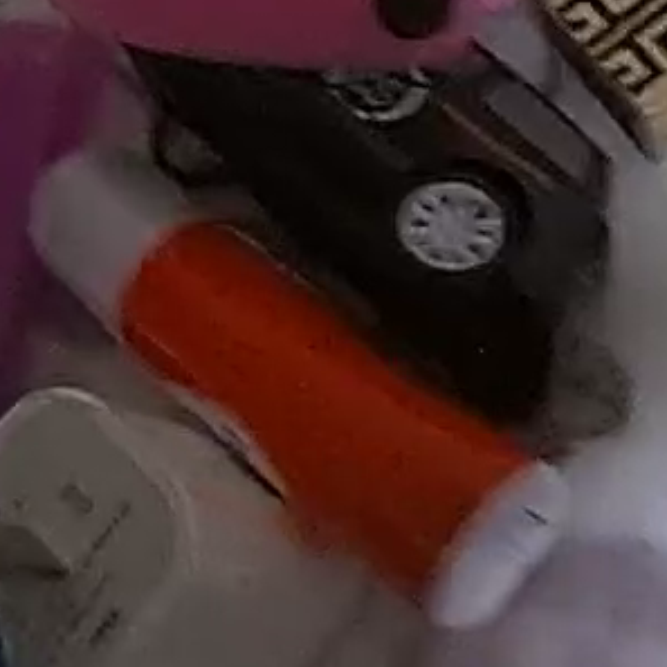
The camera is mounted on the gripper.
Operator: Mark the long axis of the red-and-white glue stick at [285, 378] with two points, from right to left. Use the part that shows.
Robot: [527, 578] and [49, 171]
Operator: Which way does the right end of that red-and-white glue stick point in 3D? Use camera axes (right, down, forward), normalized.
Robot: (0.66, 0.53, -0.52)
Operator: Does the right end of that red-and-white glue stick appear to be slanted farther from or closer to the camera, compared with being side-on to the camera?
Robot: closer
